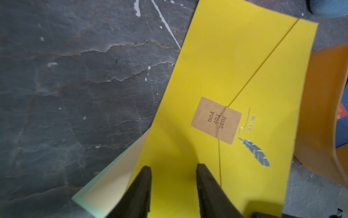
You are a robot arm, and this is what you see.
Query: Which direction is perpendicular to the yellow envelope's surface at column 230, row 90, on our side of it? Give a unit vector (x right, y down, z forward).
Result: (0.05, -0.07, -1.00)
